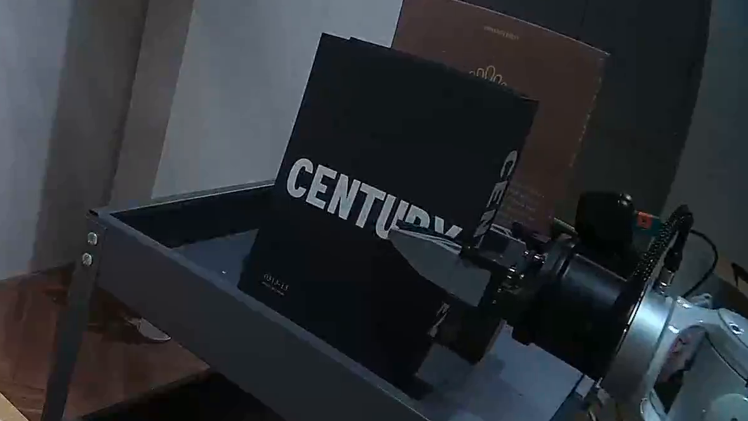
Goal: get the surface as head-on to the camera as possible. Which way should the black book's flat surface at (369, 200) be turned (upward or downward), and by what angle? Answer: Turn it 6° upward.
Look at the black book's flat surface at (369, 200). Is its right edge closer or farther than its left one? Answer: Closer.
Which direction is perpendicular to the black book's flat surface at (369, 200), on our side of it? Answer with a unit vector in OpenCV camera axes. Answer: x=-0.45, y=0.10, z=-0.89
